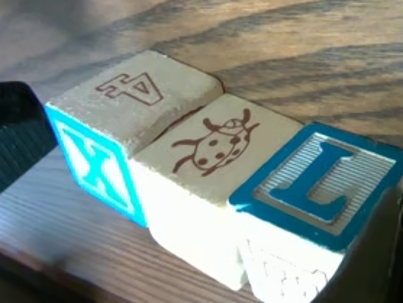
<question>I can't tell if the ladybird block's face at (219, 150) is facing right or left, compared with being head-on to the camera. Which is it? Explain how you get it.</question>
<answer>Normal (right, down, forward): x=-0.17, y=-0.72, z=-0.67
Result: left</answer>
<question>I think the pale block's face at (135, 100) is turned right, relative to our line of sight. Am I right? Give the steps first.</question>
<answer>Normal (right, down, forward): x=-0.14, y=-0.71, z=-0.69
Result: no</answer>
